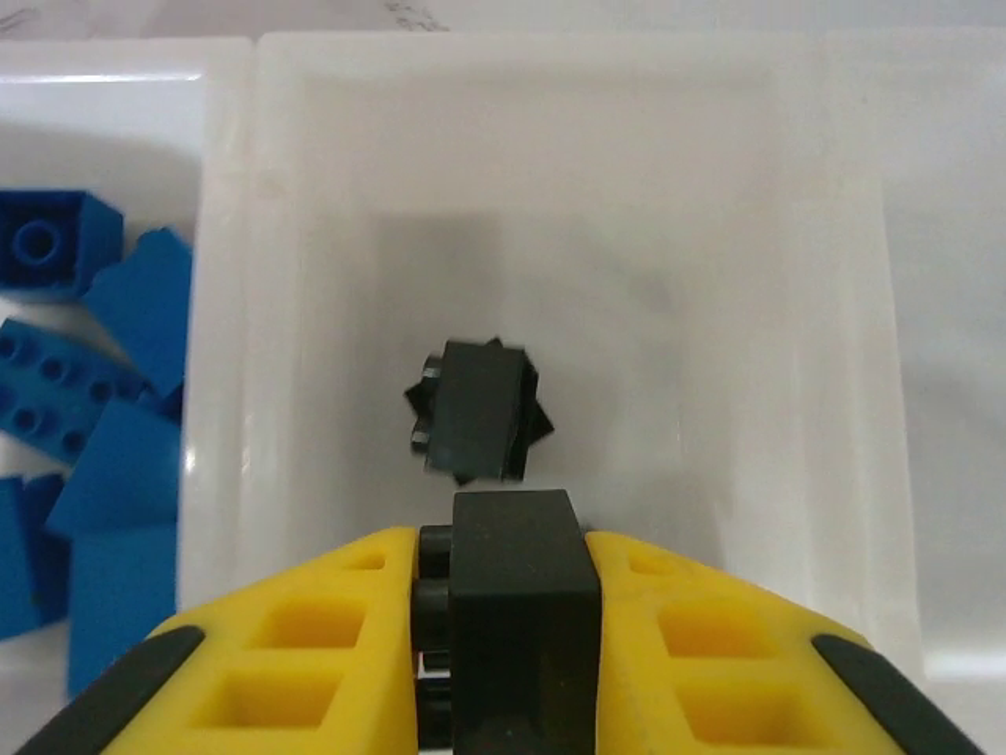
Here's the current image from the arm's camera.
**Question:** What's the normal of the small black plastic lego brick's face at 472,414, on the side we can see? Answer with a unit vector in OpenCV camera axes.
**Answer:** [-0.17, -0.15, -0.97]

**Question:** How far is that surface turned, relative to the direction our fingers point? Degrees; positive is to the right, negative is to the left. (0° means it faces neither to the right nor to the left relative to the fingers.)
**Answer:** -12

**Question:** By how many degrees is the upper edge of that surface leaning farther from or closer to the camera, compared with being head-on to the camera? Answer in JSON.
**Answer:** {"direction": "farther", "degrees": 5}

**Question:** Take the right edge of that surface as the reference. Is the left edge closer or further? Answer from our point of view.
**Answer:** Further

